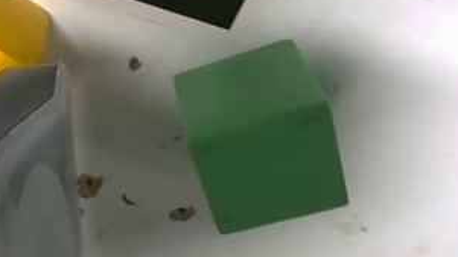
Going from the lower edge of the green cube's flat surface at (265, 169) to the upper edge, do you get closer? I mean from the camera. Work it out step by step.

Normal (right, down, forward): (0.15, 0.51, -0.85)
Result: yes

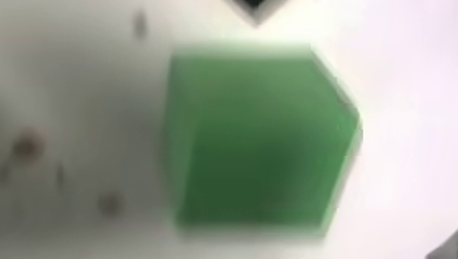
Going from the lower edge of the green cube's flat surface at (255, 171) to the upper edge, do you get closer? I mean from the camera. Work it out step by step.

Normal (right, down, forward): (0.21, 0.51, -0.83)
Result: yes

